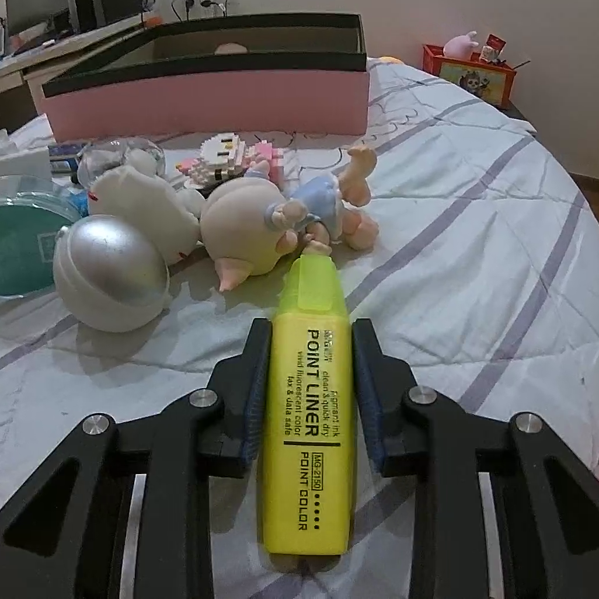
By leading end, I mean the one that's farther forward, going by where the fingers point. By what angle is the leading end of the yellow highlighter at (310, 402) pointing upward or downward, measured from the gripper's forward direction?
33 degrees upward

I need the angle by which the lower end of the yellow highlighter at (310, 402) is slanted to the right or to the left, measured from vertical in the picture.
1 degree to the left

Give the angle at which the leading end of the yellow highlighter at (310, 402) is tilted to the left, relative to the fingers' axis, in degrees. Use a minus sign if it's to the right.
-1

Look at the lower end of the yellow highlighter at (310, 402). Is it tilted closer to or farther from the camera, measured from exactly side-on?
closer to the camera

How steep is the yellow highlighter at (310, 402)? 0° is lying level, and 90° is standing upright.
6 degrees

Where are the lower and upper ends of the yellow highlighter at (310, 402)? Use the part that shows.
(308, 561) and (312, 240)

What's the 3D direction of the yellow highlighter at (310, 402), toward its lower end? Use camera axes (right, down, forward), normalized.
(-0.03, 0.84, -0.54)

